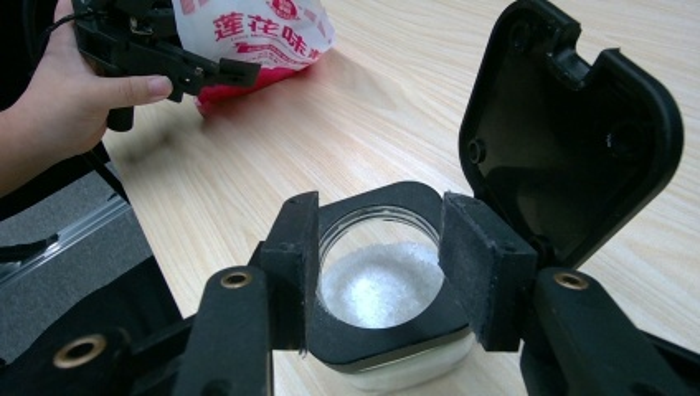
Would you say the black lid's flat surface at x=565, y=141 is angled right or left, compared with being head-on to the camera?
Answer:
Left
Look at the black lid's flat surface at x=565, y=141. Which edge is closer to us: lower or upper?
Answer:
The upper edge
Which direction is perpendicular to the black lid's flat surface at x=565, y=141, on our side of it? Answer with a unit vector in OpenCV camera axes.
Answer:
[-0.98, 0.17, -0.12]
